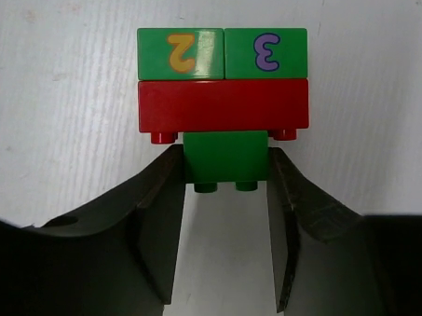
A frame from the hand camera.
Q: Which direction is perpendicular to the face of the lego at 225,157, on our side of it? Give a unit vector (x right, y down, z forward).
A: [0.02, 0.15, -0.99]
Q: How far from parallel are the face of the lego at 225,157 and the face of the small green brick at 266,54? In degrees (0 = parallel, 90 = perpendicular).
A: 1°.
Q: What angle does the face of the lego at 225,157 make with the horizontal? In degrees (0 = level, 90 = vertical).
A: 1°.
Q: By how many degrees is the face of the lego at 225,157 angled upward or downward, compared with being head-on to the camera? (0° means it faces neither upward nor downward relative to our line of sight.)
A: Down by 9°.
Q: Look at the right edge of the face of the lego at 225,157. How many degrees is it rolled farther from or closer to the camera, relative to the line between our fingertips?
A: Farther by 6°.
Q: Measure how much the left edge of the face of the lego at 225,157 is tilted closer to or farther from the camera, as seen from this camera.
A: Closer by 4°.
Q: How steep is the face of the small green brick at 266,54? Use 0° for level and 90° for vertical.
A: 2°.
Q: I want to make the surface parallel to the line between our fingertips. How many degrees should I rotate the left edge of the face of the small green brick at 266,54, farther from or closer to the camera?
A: Turn it farther from the camera by 7°.
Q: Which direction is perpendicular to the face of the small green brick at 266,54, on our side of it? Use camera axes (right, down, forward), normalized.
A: [0.04, 0.14, -0.99]
